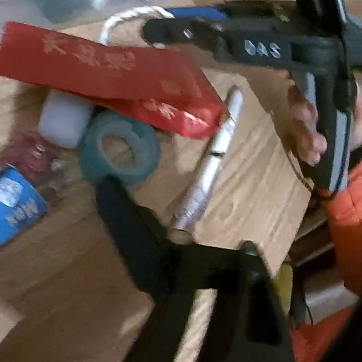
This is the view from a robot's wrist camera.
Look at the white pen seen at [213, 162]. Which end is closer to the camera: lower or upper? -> lower
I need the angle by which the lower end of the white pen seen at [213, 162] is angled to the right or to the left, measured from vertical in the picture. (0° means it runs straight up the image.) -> 23° left
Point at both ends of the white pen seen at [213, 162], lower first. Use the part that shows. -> [177, 233] and [239, 87]
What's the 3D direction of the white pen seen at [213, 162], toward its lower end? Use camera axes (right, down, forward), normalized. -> (-0.41, 0.71, -0.57)
